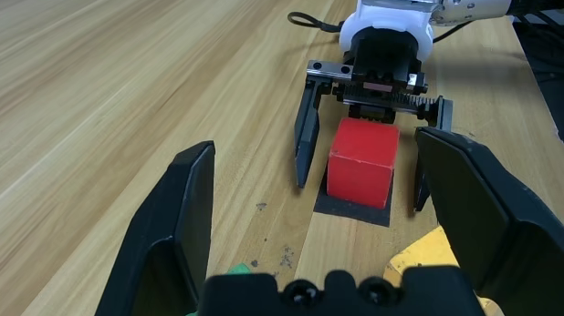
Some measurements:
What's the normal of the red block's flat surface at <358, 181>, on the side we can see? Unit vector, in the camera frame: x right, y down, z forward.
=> (-0.34, 0.66, -0.67)
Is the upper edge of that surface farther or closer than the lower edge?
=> closer
